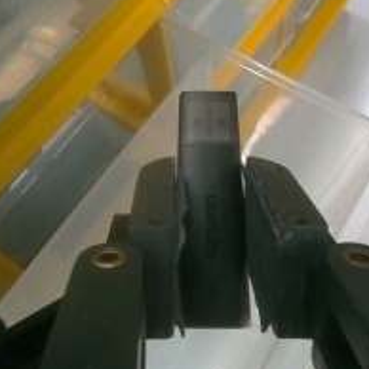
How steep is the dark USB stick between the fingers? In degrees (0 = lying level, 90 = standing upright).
6°
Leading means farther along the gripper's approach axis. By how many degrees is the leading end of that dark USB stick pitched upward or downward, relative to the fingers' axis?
53° up
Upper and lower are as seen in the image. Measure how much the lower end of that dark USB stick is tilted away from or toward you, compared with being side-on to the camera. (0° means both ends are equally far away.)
16° toward
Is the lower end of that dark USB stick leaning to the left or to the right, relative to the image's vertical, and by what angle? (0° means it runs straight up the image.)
4° right
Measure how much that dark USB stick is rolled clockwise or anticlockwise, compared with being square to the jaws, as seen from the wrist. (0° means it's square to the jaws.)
2° anticlockwise
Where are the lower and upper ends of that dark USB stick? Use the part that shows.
<221, 326> and <206, 91>
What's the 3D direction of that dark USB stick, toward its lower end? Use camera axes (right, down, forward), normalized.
x=0.04, y=0.95, z=-0.30
